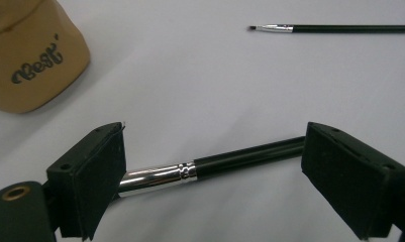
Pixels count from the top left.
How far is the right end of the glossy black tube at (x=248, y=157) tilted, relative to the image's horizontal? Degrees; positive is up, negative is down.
12
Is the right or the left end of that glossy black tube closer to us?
left
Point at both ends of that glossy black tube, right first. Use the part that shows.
(x=307, y=145) and (x=195, y=169)
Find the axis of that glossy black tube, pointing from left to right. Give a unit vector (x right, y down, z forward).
(0.97, -0.20, 0.10)
